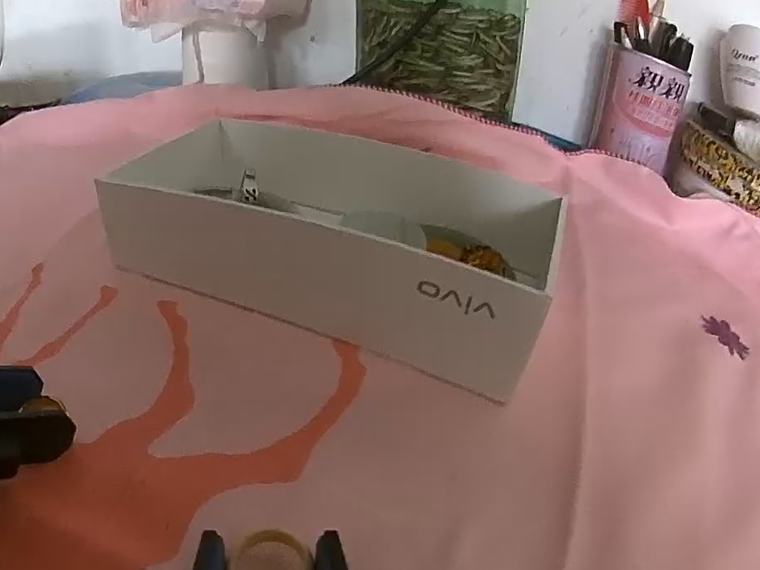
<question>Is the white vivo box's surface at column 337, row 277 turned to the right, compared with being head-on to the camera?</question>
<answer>No.</answer>
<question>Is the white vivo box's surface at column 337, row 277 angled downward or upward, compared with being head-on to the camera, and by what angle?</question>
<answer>31° down.</answer>
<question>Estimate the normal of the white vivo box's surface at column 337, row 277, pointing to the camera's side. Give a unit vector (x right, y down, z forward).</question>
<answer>x=-0.37, y=0.47, z=-0.80</answer>
